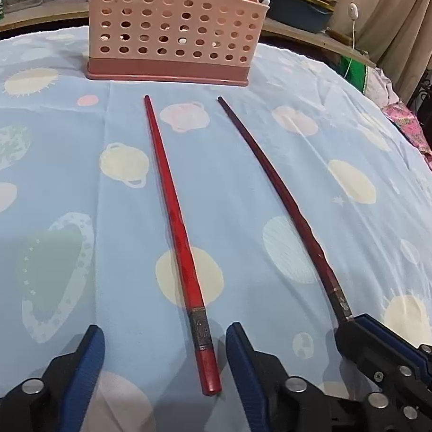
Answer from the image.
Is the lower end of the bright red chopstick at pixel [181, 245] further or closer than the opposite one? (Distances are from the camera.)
closer
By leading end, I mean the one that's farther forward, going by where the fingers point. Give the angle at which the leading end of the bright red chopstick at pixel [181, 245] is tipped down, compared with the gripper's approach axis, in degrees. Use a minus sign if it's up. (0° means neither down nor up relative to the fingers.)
-42
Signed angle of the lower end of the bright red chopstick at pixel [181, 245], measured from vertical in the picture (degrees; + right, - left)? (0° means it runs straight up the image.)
13
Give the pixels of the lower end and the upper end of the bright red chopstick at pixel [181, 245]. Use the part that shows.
[213, 396] and [145, 95]
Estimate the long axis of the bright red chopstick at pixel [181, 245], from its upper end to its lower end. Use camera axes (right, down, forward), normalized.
[0.25, 0.76, -0.59]
